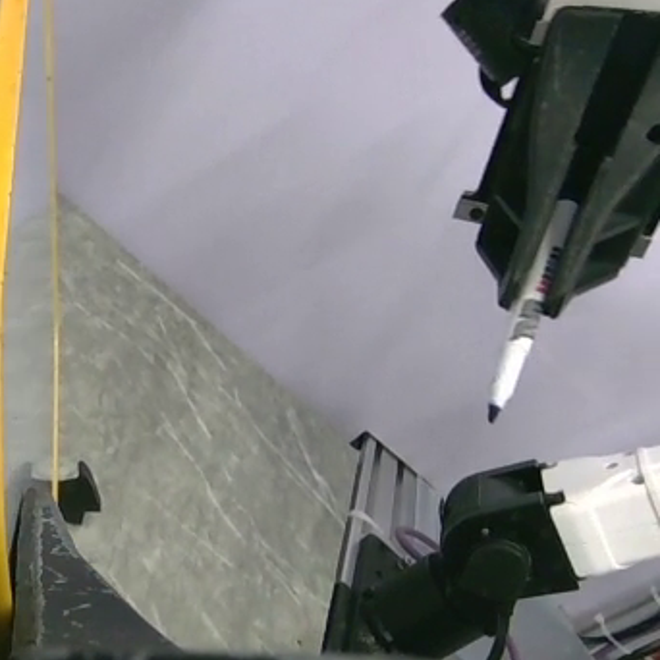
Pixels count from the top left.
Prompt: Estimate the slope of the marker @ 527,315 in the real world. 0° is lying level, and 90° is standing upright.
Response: 29°

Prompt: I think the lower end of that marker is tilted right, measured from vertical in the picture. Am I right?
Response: No

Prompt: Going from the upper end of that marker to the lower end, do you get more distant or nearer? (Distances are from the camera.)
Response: Nearer

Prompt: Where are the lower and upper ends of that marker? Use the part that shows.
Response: 492,422 and 565,201

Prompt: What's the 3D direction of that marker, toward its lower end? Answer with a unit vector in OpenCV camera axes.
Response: x=-0.31, y=0.67, z=-0.67

